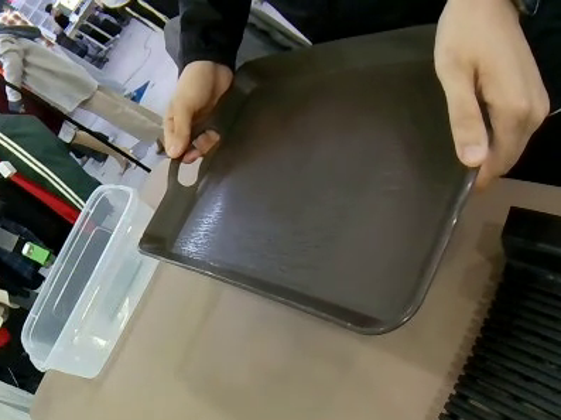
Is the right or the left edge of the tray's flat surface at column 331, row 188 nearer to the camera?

right

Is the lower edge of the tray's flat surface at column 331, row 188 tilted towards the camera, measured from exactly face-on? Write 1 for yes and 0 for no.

1

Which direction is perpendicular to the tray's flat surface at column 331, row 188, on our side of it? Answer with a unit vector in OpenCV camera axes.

[-0.65, -0.50, -0.57]

